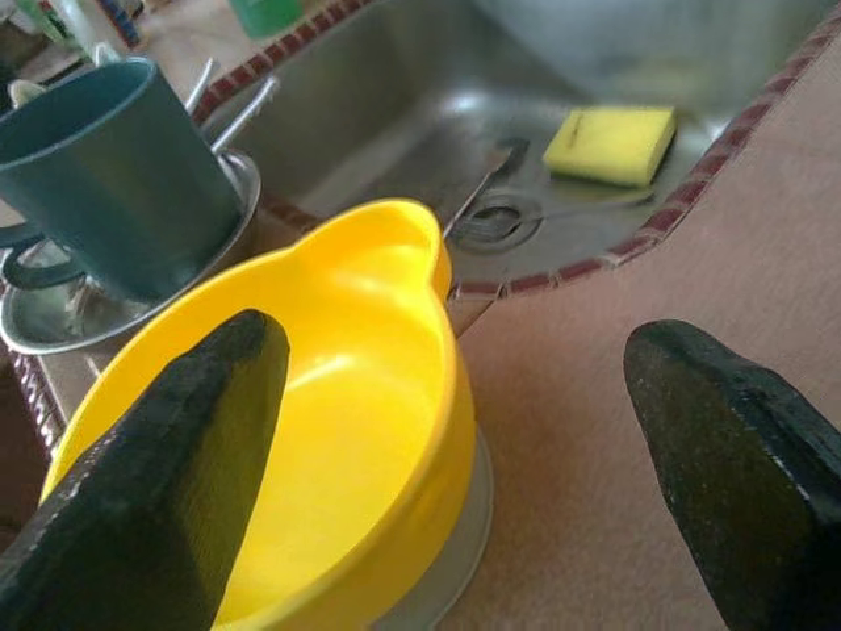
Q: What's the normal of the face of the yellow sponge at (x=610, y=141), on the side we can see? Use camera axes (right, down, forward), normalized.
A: (-0.50, -0.37, -0.78)
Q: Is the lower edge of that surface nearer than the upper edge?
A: yes
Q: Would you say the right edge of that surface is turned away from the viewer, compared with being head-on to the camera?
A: no
